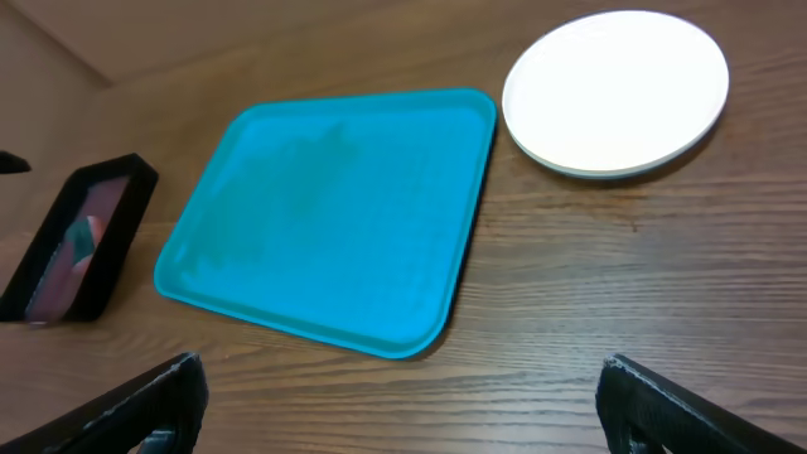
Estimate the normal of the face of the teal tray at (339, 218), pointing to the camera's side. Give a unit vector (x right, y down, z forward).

(-0.38, -0.46, -0.80)

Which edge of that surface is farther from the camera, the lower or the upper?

Upper.

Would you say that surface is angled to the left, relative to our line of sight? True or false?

True.

